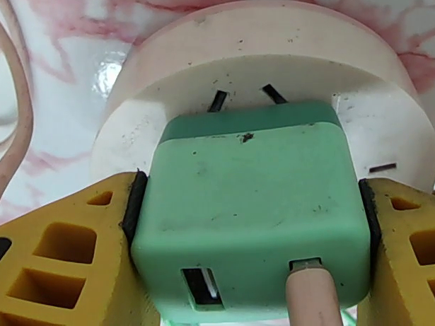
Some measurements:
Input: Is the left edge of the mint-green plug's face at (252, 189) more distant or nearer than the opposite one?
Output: more distant
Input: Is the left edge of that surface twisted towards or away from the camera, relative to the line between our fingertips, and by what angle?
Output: 8° away from the camera
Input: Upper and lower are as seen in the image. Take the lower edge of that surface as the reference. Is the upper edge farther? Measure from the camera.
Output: yes
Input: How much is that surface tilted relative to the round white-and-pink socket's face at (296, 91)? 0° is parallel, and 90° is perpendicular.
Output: 85°
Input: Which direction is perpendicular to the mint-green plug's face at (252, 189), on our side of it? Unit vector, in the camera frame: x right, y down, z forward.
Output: [-0.15, -0.78, -0.61]
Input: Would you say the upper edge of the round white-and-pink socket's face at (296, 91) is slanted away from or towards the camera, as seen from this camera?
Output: towards the camera
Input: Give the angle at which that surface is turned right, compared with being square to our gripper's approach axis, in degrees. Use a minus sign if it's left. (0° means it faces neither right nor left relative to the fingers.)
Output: -1
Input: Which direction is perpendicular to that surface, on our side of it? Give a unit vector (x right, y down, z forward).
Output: [-0.03, 0.69, -0.73]
